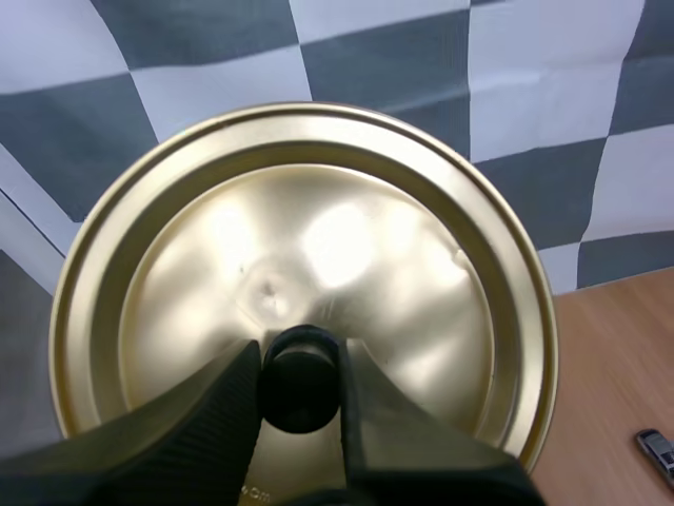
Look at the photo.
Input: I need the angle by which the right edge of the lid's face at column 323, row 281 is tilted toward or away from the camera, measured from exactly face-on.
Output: 4° toward
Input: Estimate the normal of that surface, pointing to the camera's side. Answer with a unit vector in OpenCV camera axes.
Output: (-0.04, -0.06, -1.00)
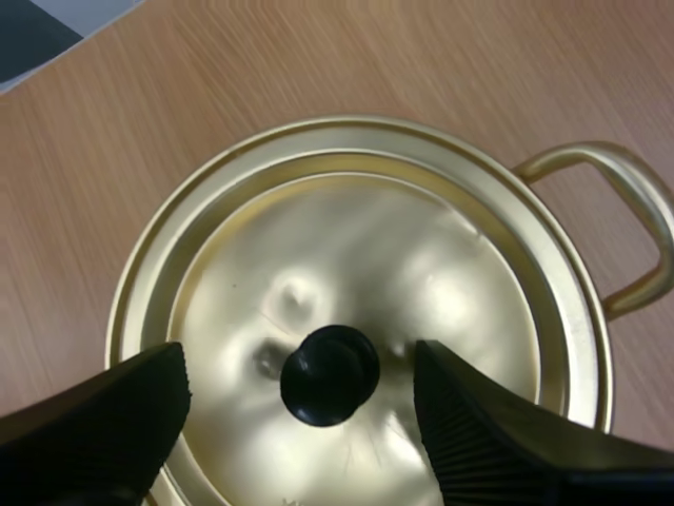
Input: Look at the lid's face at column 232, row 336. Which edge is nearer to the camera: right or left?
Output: right
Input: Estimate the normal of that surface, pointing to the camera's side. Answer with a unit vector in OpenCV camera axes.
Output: (-0.19, -0.05, -0.98)
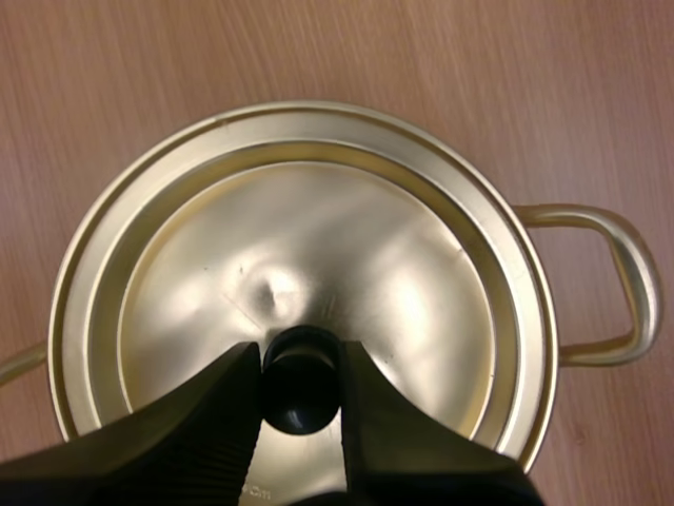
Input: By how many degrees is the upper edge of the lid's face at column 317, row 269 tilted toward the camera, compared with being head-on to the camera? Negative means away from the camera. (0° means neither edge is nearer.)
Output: 5
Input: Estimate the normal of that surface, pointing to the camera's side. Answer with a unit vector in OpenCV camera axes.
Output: (-0.06, 0.05, -1.00)
